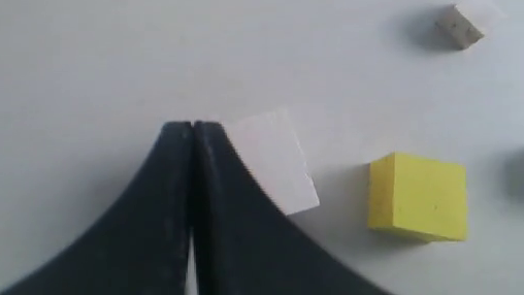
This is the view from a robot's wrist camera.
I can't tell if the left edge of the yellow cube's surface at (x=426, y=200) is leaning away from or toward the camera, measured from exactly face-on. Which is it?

toward

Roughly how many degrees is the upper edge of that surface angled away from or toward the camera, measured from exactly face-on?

6° away

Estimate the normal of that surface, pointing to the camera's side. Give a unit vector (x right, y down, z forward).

x=0.17, y=-0.16, z=-0.97

